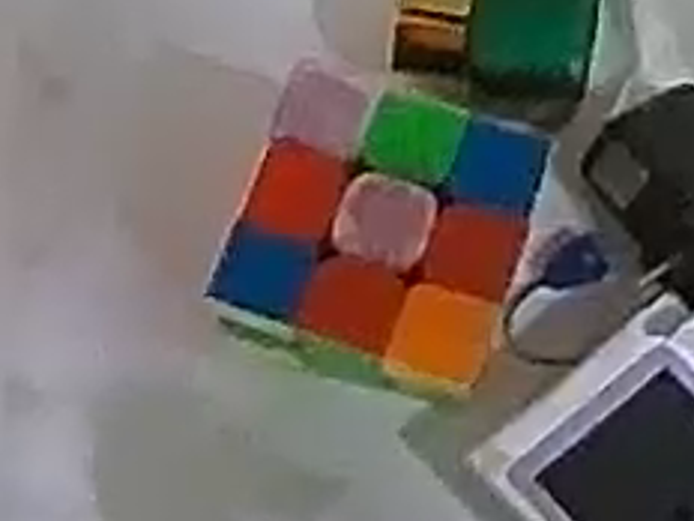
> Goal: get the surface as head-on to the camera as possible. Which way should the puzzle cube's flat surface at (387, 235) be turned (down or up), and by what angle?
turn it down by 12 degrees
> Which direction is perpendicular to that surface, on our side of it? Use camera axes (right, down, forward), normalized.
(0.00, -0.19, -0.98)
